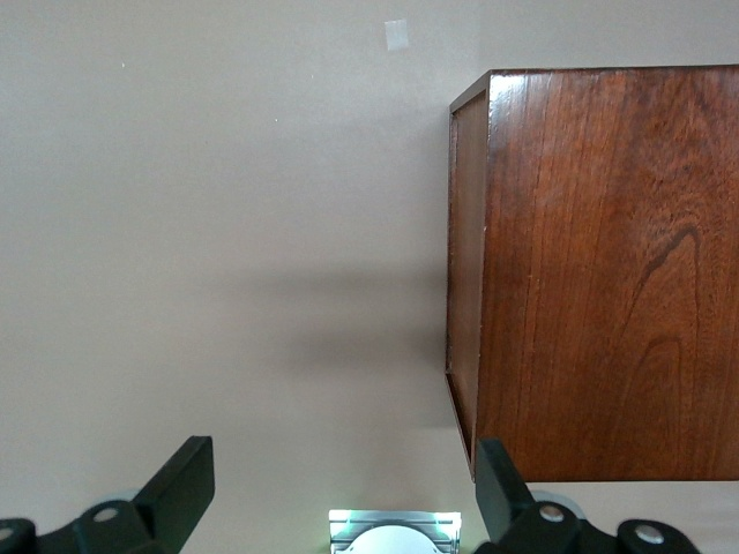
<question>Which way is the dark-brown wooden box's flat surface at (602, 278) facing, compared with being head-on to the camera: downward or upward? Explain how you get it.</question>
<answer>Normal (right, down, forward): [-0.02, 0.25, -0.97]
Result: Down</answer>
